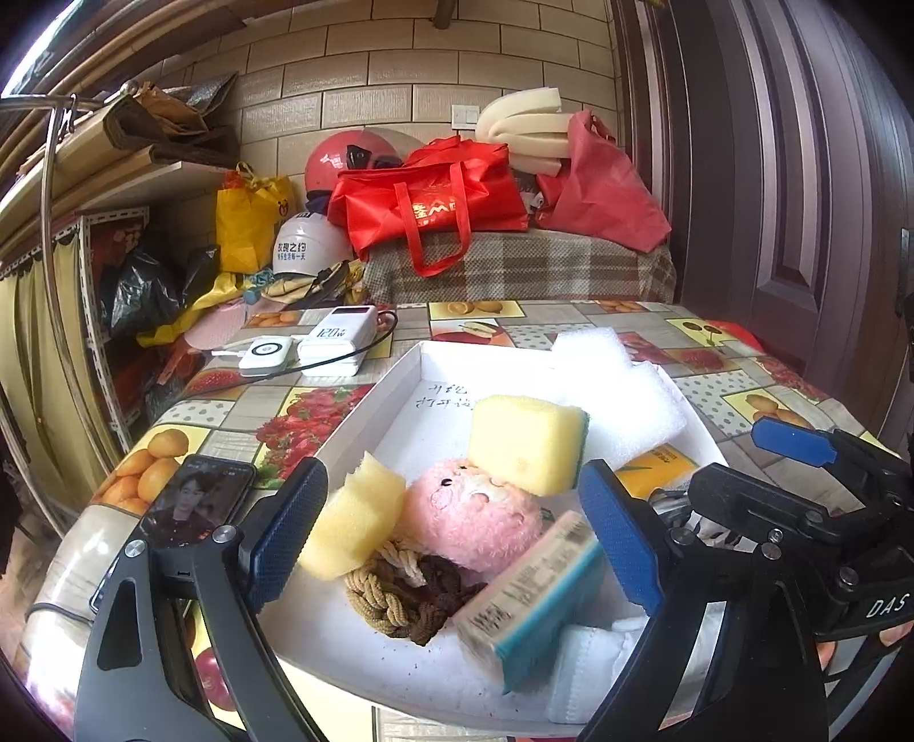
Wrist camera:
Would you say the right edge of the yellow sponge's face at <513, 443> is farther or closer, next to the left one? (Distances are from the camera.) closer
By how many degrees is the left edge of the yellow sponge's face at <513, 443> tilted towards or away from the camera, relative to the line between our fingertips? away by 44 degrees
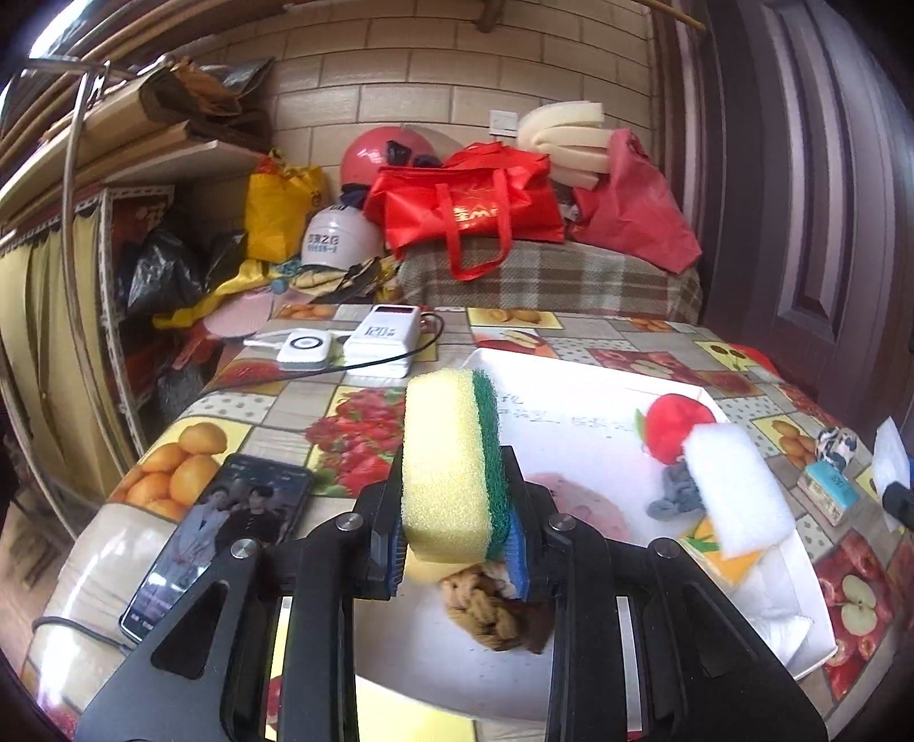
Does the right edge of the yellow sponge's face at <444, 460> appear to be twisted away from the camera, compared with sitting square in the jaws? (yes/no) no
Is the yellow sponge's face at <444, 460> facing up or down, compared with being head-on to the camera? up
